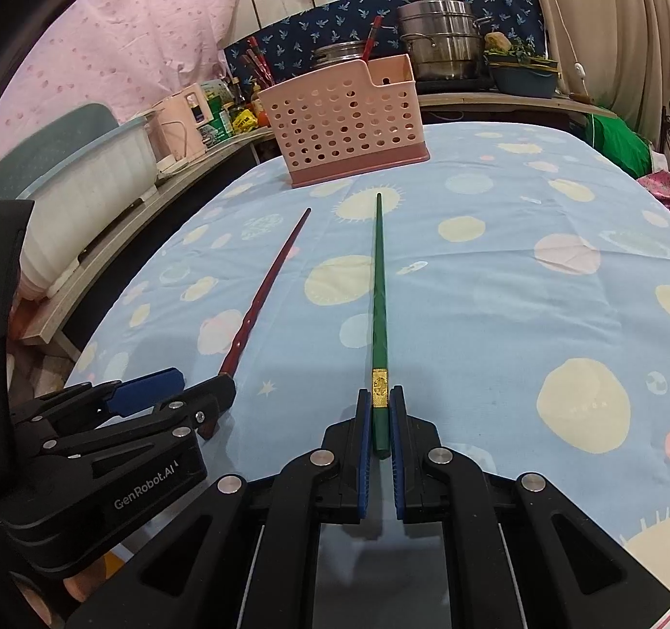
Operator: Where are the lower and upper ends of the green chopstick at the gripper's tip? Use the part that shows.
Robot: x=380, y=458 and x=378, y=193
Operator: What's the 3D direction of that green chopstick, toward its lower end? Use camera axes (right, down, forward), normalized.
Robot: [-0.10, 0.70, -0.71]
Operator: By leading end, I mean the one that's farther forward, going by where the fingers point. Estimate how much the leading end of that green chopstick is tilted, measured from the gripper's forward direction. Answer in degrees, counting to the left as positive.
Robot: 1
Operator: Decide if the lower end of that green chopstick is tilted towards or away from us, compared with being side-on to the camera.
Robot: Towards.
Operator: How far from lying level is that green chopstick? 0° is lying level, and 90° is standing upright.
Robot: 2°.
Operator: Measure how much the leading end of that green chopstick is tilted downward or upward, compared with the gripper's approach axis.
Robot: 31° up.
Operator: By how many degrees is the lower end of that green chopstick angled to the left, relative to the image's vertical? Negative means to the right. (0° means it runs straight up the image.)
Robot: 0
